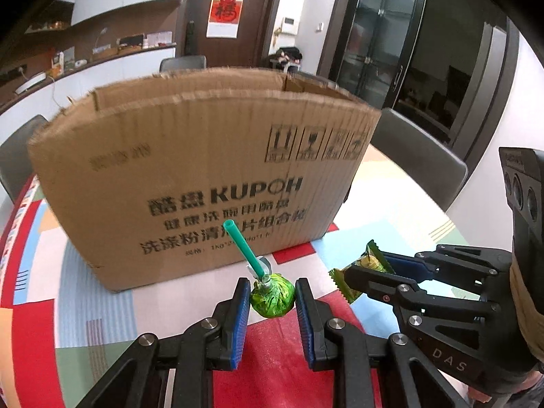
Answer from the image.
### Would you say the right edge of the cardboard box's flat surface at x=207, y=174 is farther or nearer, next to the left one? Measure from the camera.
farther

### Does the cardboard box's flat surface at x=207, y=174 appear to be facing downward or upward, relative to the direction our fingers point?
downward

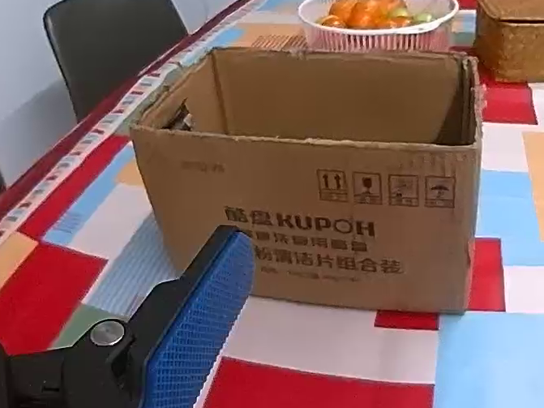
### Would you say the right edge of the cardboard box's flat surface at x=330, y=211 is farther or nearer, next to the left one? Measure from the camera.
nearer

